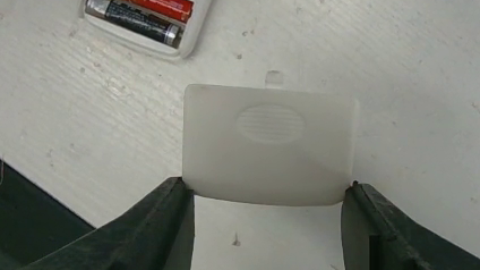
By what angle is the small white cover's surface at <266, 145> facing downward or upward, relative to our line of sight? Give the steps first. Normal (right, down, forward): [-0.04, 0.35, -0.94]
Result: down by 21°
